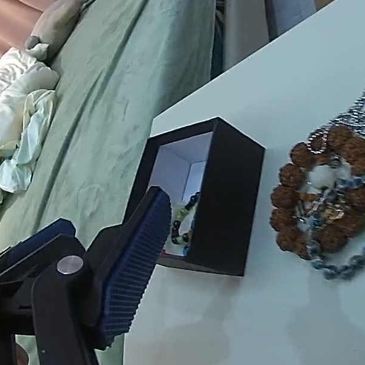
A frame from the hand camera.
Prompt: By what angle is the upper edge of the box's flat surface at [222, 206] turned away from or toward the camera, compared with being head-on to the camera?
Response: 4° away

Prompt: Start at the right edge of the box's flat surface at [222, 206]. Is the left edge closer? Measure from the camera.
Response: Yes

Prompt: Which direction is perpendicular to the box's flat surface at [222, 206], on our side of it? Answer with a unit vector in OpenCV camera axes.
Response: (0.61, -0.09, -0.79)

